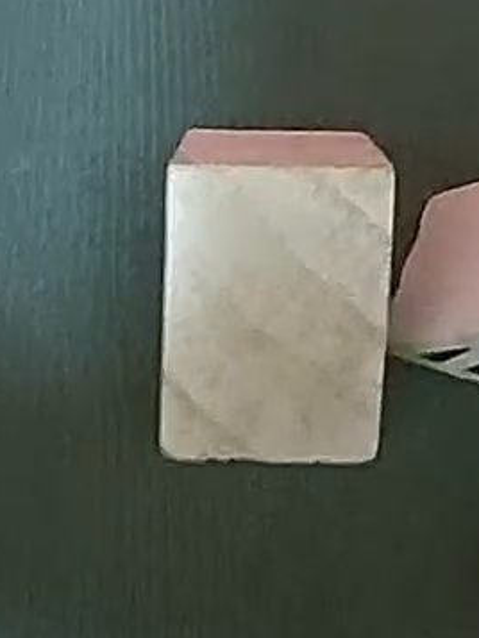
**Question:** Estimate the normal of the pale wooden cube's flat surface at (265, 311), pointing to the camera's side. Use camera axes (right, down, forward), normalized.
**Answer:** x=0.00, y=0.27, z=-0.96

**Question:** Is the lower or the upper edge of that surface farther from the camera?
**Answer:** the lower edge

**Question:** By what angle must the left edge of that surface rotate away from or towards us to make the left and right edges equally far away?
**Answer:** turn it 1° away from us

